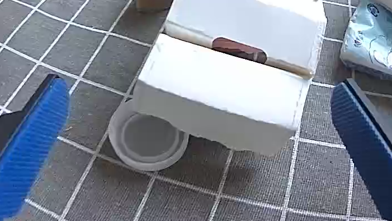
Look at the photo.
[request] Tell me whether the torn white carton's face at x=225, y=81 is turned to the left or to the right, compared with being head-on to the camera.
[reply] right
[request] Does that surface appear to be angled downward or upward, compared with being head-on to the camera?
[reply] up
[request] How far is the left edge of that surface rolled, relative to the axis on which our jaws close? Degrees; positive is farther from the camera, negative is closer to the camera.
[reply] -6
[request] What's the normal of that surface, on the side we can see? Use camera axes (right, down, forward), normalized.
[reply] x=0.11, y=-0.21, z=-0.97
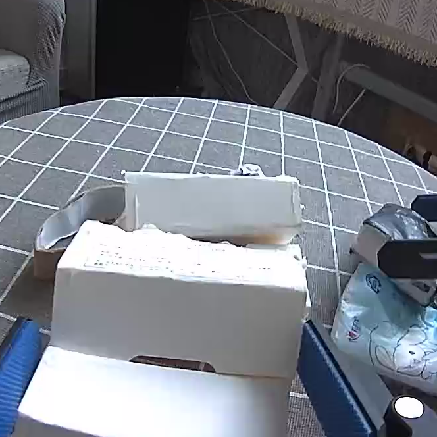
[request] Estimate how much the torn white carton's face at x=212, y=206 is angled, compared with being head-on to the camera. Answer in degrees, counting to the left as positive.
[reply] -15
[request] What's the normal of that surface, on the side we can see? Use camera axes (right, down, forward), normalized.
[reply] x=0.27, y=-0.17, z=-0.95
